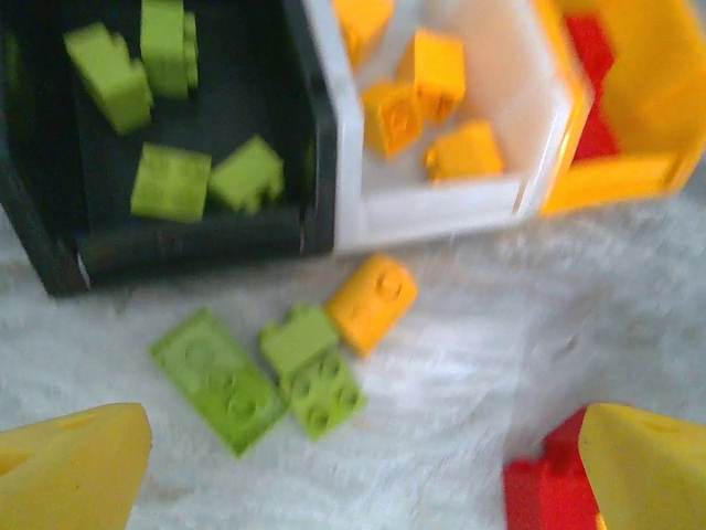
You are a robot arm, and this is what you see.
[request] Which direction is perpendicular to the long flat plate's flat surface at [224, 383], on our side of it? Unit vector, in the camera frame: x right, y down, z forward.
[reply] x=0.21, y=-0.22, z=-0.95
